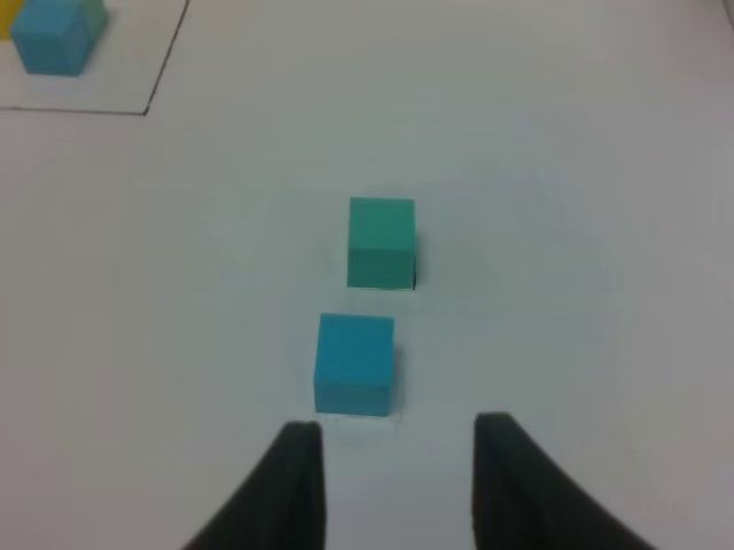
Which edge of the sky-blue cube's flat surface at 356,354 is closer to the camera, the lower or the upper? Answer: The lower edge.
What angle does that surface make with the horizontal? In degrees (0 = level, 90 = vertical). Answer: 4 deg.
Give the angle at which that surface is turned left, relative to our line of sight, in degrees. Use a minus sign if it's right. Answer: -4
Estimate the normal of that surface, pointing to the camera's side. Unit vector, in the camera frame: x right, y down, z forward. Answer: (0.07, -0.57, -0.82)
